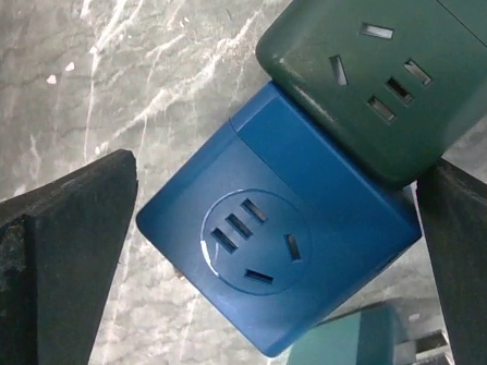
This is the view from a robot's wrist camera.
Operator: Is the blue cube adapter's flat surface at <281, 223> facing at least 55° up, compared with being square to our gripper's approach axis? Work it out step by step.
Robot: Normal (right, down, forward): [-0.23, 0.31, -0.92]
Fingers: [0.06, -0.86, 0.50]
Result: no
